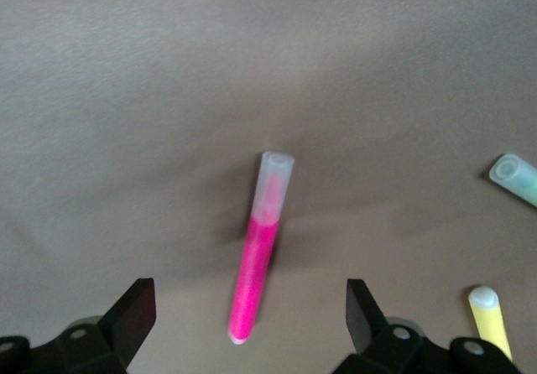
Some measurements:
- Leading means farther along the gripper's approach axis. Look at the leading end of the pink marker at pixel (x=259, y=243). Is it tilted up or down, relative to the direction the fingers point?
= Down.
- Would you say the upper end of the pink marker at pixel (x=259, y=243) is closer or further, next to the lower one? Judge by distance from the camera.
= Closer.
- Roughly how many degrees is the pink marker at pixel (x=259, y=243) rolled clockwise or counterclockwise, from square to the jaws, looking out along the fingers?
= 13° clockwise.
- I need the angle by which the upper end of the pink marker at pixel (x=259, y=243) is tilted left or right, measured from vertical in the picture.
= 12° right.
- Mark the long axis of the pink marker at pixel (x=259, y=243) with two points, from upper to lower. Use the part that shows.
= (x=279, y=152) and (x=237, y=344)
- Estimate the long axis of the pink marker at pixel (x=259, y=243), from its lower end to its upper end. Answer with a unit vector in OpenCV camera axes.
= x=0.19, y=-0.88, z=-0.43
